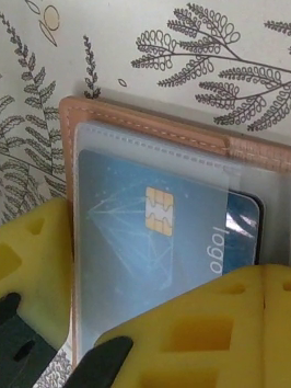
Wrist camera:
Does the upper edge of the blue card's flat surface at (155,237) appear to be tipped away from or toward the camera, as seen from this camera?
Toward the camera.
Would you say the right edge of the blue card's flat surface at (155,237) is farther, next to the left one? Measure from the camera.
No.
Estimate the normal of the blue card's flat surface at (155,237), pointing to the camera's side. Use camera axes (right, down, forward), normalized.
(-0.67, 0.32, -0.67)
